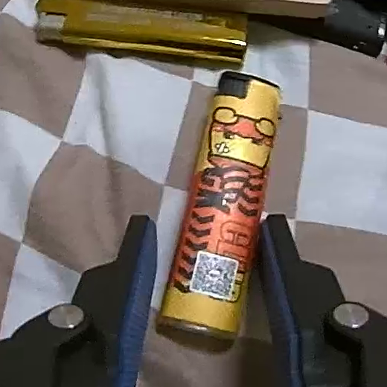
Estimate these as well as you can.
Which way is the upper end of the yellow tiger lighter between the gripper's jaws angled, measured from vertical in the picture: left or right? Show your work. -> Ends: upper x=256, y=76; lower x=194, y=334
Result: Right
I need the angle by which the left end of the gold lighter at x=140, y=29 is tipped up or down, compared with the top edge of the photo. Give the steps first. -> Ends: left x=34, y=16; right x=246, y=45
Result: 8° up
